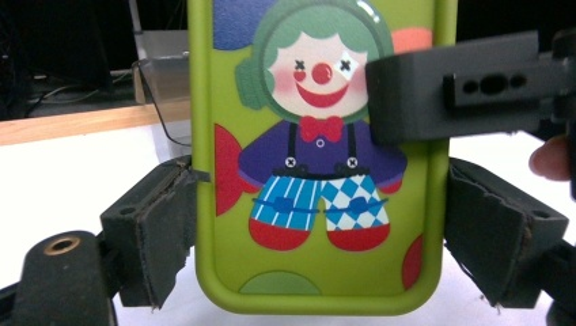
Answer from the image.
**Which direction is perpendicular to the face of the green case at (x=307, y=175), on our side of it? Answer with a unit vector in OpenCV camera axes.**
x=-0.07, y=0.16, z=-0.99

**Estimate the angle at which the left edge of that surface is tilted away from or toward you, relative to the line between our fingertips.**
Away by 4 degrees

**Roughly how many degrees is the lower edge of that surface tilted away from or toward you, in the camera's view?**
Away by 12 degrees

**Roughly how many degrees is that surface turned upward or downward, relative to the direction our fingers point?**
Up by 8 degrees

